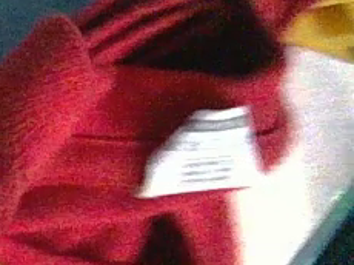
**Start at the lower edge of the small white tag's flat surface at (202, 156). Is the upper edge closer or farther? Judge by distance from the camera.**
Closer.

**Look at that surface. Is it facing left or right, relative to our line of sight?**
Right.

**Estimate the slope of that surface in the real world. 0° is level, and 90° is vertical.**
25°.

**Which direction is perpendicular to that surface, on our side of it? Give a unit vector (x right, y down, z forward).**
(0.58, 0.56, -0.59)

